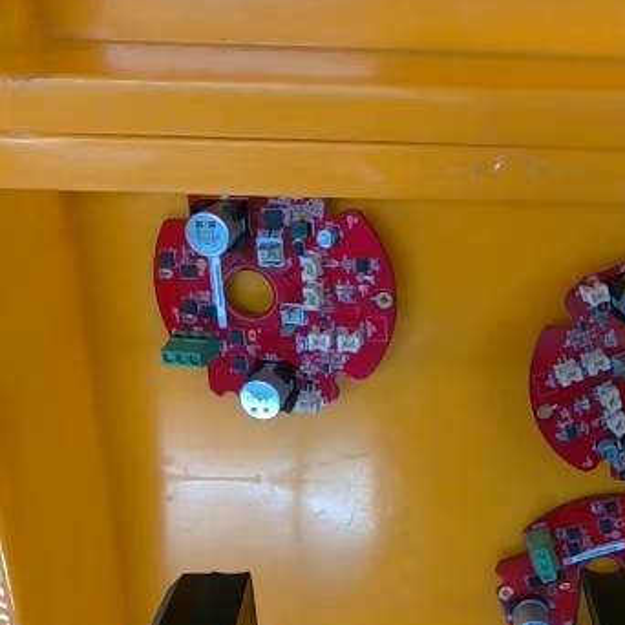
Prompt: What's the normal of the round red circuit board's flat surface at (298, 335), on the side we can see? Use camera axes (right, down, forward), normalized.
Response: x=-0.30, y=0.37, z=-0.88

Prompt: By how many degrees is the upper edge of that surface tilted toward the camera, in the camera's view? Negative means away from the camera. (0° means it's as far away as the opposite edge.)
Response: 25

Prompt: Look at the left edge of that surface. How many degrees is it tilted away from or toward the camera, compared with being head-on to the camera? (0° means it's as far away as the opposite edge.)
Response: Away from the camera by 20°.

